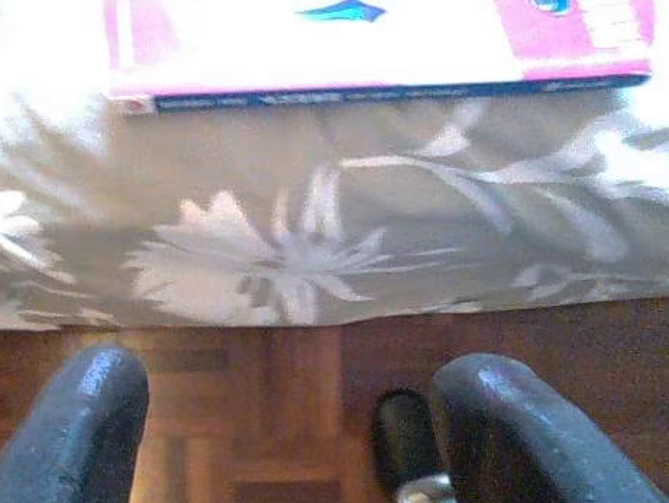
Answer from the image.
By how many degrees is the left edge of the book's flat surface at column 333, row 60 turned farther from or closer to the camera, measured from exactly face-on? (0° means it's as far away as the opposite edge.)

8° closer

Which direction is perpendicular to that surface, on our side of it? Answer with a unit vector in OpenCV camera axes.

[0.14, -0.03, -0.99]

